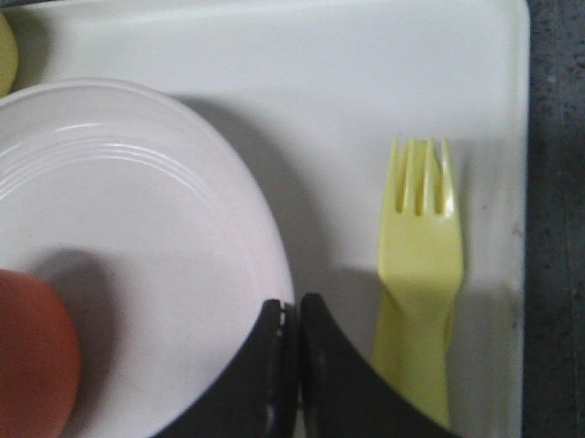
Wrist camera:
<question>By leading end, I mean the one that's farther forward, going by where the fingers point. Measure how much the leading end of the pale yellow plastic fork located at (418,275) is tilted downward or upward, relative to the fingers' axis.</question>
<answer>upward by 51°</answer>
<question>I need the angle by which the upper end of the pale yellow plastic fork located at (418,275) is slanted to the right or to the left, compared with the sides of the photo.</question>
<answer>to the right by 2°</answer>
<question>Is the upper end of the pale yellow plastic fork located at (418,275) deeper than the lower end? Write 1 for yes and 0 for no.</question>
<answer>1</answer>
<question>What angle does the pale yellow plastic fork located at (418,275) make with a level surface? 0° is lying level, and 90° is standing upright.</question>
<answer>2°</answer>
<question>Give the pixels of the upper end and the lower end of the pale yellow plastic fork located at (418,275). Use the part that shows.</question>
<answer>(424,140) and (412,422)</answer>
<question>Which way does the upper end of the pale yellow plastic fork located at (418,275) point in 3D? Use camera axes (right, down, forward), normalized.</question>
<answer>[0.13, -0.95, 0.30]</answer>
